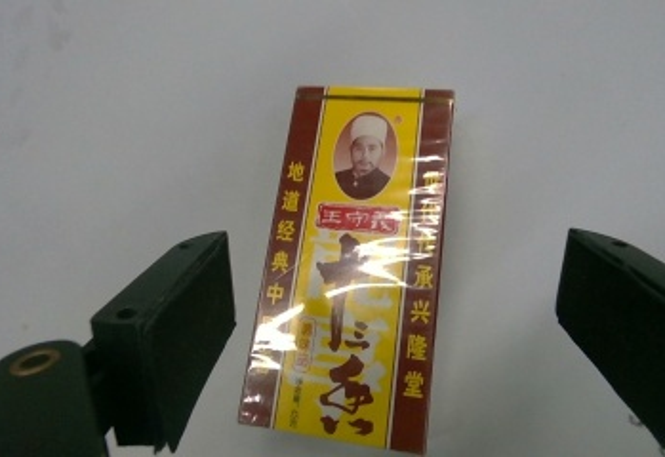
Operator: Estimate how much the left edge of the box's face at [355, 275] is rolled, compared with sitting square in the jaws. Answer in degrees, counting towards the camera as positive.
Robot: -8
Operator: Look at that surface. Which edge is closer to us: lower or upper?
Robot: the lower edge
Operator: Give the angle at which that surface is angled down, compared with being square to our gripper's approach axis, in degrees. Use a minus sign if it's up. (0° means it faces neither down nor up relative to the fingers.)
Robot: -32
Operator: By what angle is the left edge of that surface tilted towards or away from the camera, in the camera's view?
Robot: away from the camera by 7 degrees
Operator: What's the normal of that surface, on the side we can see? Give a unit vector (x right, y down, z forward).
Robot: x=-0.18, y=-0.25, z=-0.95
